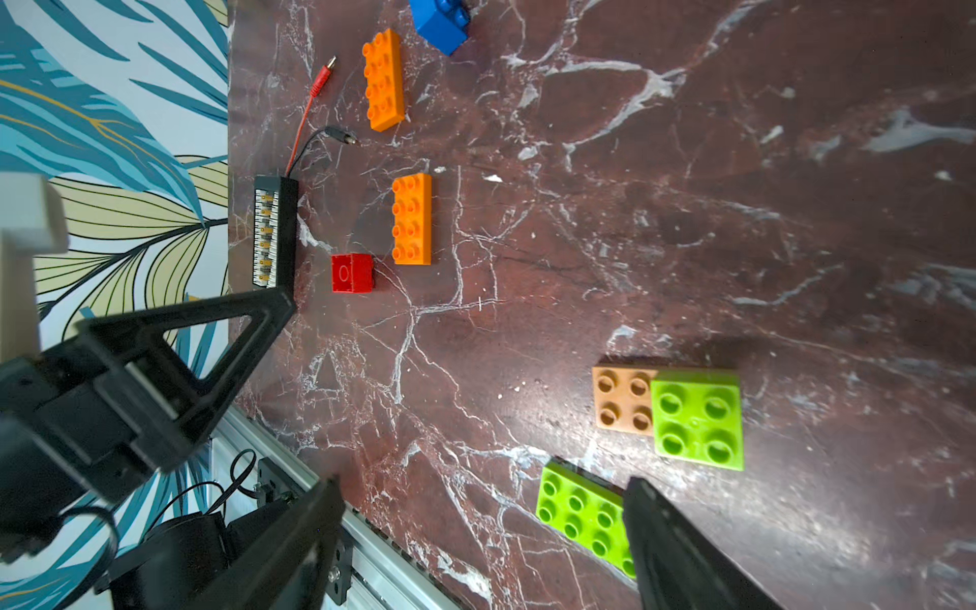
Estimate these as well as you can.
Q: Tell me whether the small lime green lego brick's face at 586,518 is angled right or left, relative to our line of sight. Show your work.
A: Normal (right, down, forward): x=-0.58, y=0.00, z=-0.82
Result: left
